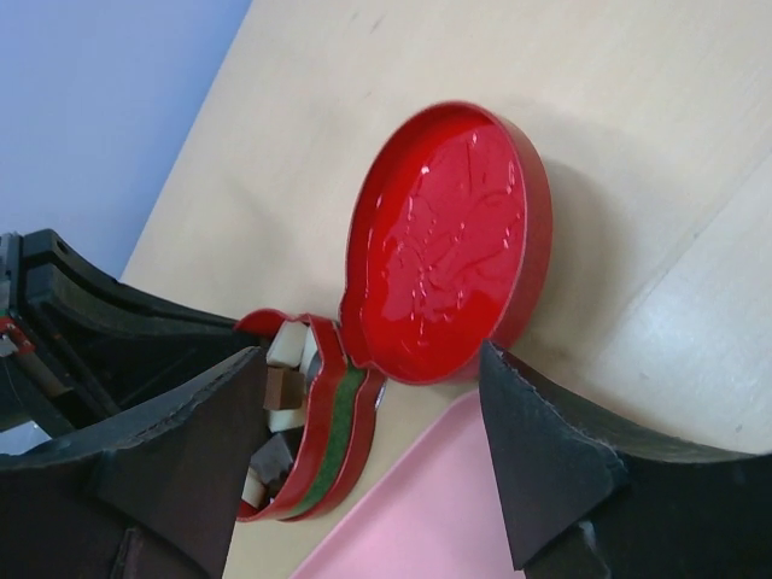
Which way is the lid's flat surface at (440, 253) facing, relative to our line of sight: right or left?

Left

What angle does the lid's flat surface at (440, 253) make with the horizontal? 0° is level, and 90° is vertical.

8 deg

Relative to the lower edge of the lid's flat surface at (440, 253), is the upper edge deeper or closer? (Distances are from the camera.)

Deeper

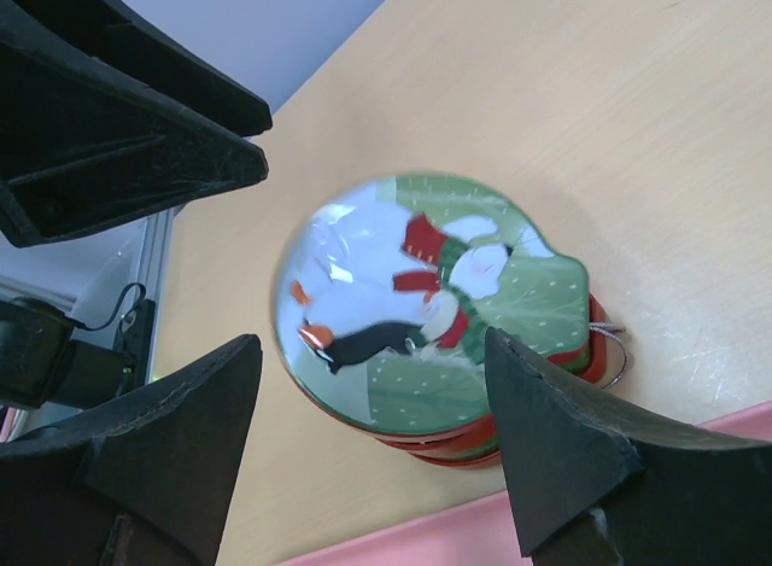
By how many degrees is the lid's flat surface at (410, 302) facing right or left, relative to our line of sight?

Left by 9 deg

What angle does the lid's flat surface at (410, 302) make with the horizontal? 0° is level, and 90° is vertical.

29 deg

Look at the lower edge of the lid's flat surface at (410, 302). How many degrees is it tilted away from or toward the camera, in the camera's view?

Toward by 23 deg

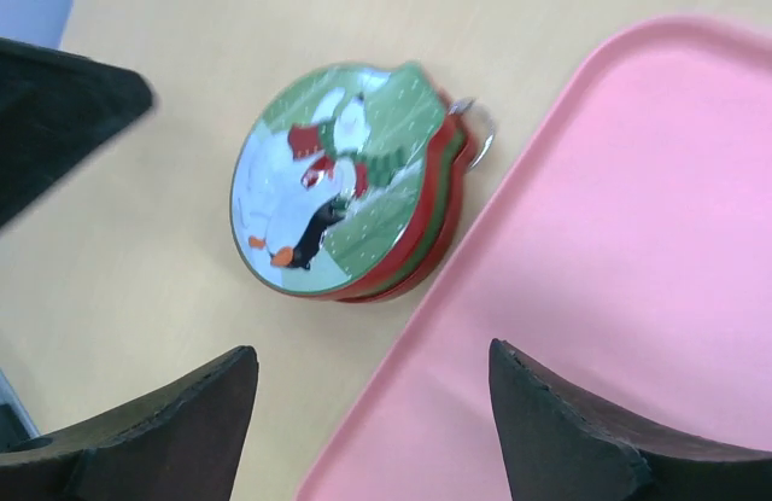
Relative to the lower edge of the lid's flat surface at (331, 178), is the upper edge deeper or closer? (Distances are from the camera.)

Deeper

